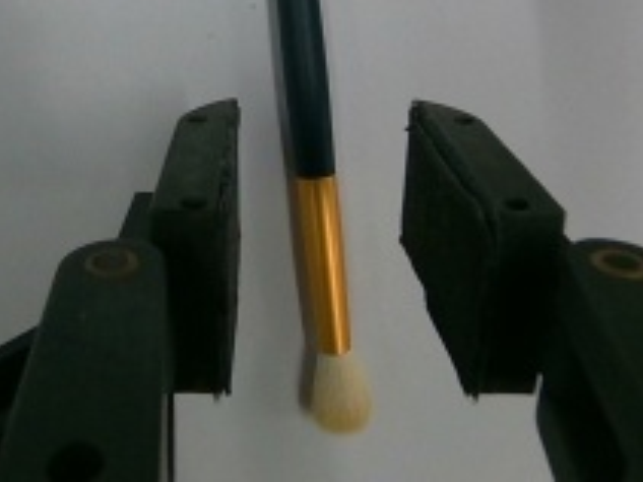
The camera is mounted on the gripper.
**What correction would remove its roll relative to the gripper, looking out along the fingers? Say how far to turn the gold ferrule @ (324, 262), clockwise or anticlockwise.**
turn it clockwise by 7 degrees

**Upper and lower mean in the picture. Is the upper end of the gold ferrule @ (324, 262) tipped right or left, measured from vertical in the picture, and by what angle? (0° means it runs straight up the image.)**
left by 6 degrees

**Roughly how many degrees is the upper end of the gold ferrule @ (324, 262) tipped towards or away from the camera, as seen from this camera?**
towards by 20 degrees

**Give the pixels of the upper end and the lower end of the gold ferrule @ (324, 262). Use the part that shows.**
(314, 176) and (334, 353)

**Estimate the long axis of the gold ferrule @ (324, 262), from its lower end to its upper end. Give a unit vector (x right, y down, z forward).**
(-0.10, -0.95, -0.30)

